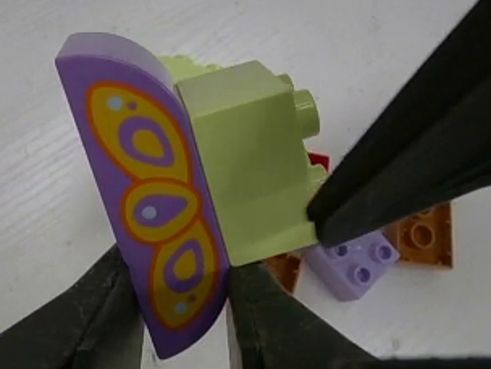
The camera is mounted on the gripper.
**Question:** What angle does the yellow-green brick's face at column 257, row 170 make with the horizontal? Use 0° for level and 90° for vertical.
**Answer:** 33 degrees

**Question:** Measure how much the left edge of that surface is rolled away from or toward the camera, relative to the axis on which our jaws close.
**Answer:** toward the camera by 9 degrees

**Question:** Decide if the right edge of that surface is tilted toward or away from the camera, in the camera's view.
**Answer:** away from the camera

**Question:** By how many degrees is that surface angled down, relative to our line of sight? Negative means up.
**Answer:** 17

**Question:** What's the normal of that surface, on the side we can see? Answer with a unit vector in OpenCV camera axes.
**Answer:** (0.20, 0.30, -0.93)

